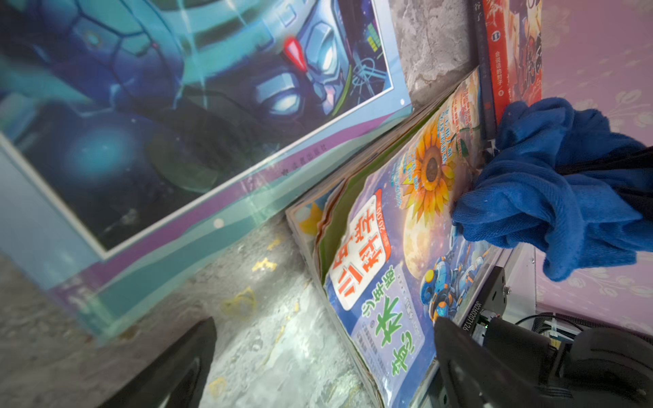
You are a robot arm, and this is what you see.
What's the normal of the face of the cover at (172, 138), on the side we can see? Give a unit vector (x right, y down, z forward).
(0.62, 0.15, -0.77)
